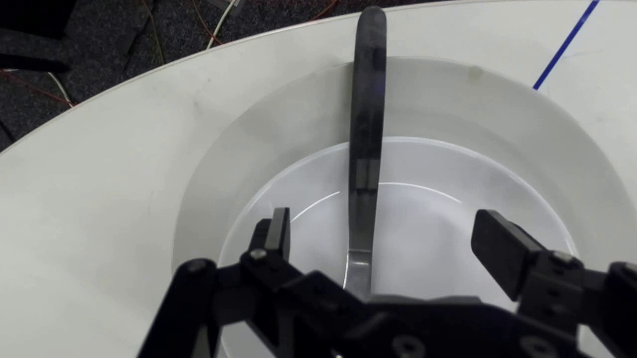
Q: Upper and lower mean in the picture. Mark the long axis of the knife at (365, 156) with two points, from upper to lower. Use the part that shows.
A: (374, 7) and (356, 296)
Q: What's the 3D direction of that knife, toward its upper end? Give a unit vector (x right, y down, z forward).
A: (0.02, -0.95, -0.33)
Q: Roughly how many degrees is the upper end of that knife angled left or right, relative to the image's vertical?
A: 3° right
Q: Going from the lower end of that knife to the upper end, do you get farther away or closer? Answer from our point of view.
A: closer
